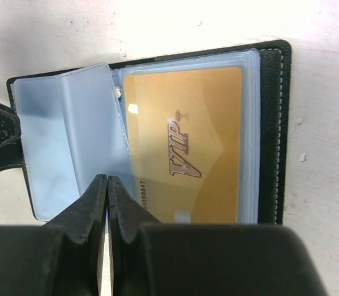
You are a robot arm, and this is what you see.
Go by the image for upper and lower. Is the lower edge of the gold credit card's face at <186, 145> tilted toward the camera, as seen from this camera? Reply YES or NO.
NO
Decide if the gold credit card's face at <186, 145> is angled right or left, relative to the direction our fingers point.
left
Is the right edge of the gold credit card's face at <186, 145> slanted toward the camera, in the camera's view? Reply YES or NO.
YES
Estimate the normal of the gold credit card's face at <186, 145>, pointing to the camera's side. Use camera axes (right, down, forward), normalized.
x=-0.25, y=0.27, z=-0.93
